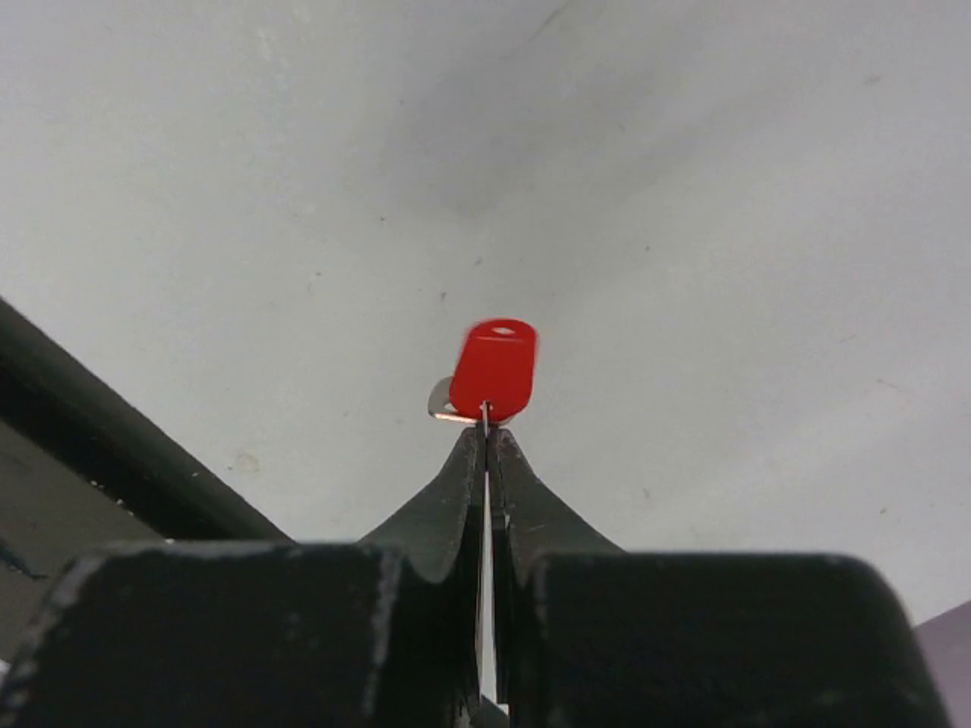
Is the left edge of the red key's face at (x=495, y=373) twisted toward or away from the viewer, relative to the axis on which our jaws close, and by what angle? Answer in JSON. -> {"direction": "toward", "degrees": 10}
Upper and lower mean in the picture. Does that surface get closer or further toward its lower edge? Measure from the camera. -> Closer
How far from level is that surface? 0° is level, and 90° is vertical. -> 63 degrees
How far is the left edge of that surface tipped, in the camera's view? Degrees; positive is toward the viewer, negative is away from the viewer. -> 11
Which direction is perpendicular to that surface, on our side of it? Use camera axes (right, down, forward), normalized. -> x=0.15, y=-0.55, z=-0.82
